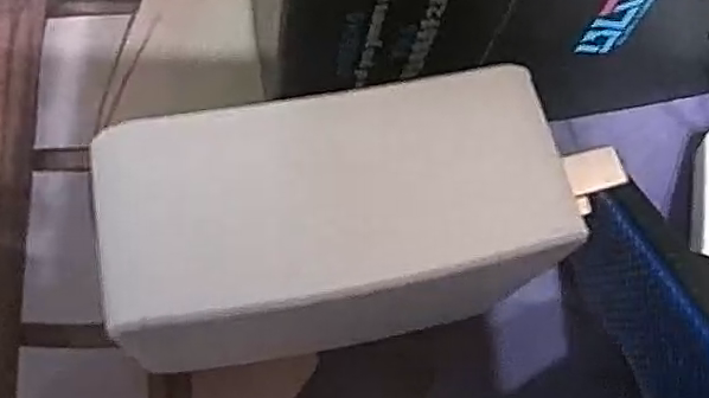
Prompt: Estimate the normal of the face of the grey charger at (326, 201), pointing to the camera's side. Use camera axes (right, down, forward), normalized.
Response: [0.17, -0.28, -0.95]

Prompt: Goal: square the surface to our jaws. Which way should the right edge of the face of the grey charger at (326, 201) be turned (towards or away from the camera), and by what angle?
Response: turn it 3° towards the camera

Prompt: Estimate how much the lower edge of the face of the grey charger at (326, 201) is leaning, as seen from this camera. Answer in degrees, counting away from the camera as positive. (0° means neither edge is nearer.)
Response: -16

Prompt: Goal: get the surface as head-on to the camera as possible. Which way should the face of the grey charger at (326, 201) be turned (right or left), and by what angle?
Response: turn it 8° left

